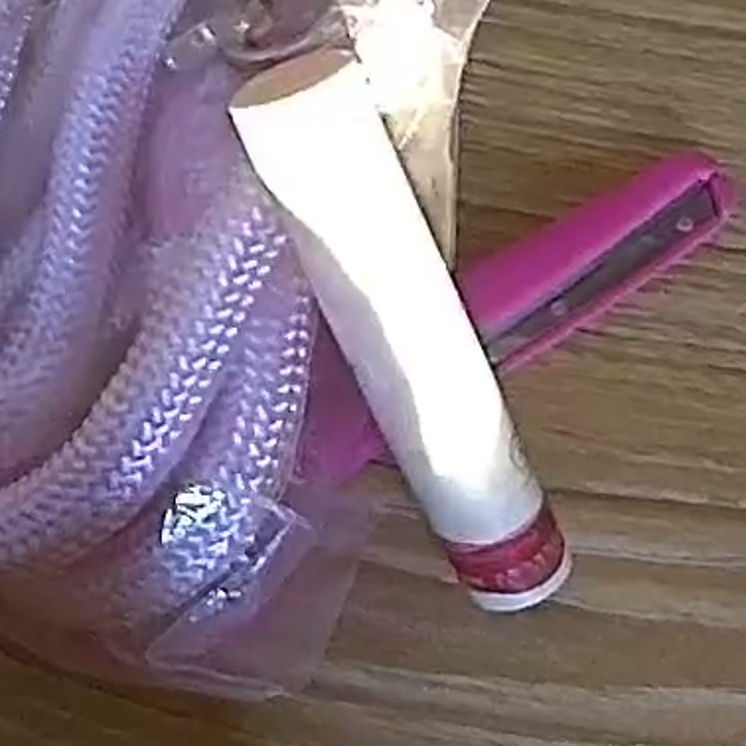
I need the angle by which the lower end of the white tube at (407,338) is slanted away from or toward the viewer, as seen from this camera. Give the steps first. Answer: Ends: lower (527,608); upper (292,61)
Axis, upper to lower (right, down, forward): (0.35, 0.83, 0.44)
Result: Away by 27 degrees
